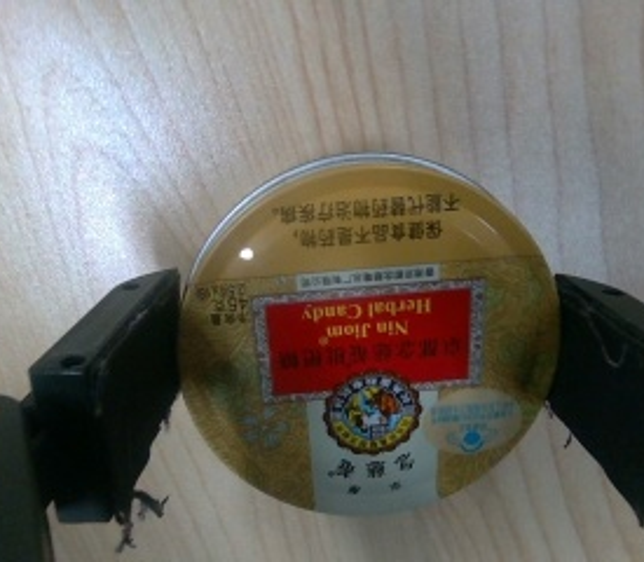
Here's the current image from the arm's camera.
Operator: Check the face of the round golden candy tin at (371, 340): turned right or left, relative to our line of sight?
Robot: Right.
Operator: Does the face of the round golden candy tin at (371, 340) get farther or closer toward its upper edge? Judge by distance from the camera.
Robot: Closer.
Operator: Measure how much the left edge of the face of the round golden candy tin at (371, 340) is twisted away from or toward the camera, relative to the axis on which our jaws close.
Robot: Toward the camera by 4 degrees.
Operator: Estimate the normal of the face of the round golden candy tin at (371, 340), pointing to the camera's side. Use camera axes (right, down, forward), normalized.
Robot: (0.10, 0.29, -0.95)
